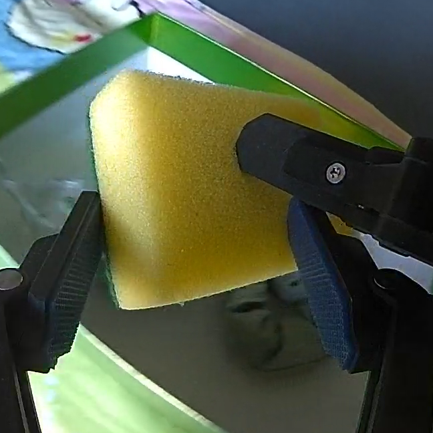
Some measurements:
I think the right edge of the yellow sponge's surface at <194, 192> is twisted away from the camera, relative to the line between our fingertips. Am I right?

Yes

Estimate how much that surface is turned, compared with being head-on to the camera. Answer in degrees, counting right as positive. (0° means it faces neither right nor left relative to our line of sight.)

31

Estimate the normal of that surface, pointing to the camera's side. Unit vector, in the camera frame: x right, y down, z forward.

[0.56, 0.03, -0.83]

